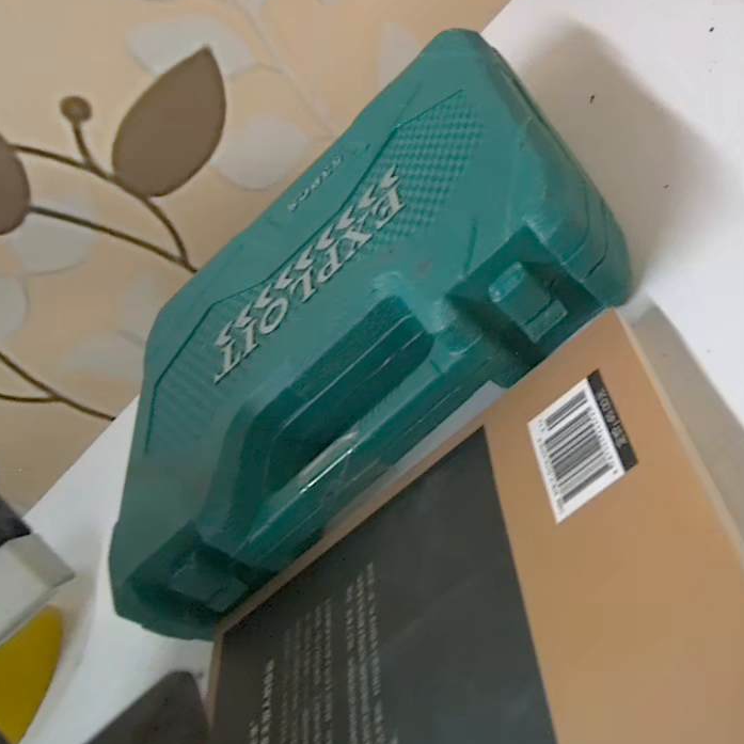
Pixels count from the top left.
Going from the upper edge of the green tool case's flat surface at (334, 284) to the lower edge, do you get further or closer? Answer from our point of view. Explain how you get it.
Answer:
Normal (right, down, forward): [-0.71, -0.46, -0.53]
Result: Closer.
